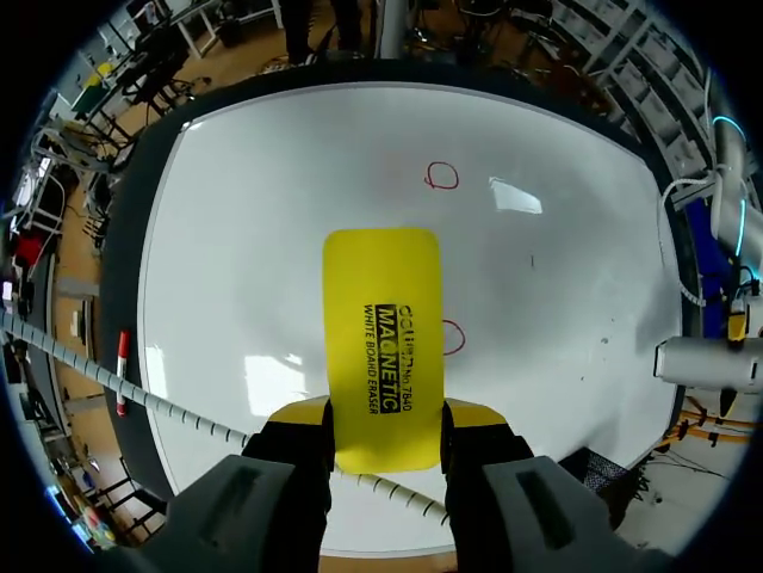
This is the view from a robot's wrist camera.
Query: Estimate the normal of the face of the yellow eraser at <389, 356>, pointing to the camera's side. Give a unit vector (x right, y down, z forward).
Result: (0.05, -0.16, -0.99)
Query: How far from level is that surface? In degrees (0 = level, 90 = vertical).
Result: 3 deg
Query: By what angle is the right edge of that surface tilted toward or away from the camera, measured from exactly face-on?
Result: 5 deg away
